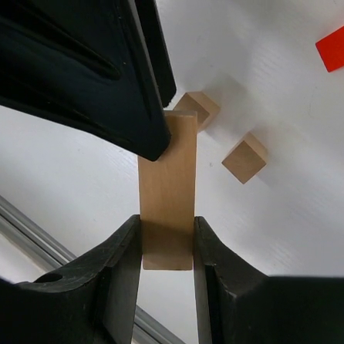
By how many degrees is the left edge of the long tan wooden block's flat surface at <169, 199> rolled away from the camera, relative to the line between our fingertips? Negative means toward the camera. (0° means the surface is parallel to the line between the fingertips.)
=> 2
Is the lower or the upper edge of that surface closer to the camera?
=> The upper edge
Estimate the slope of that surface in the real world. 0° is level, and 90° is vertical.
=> 15 degrees
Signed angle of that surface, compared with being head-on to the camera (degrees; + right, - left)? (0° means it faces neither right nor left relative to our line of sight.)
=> -4
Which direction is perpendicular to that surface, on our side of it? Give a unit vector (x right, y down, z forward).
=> [-0.06, 0.29, -0.96]
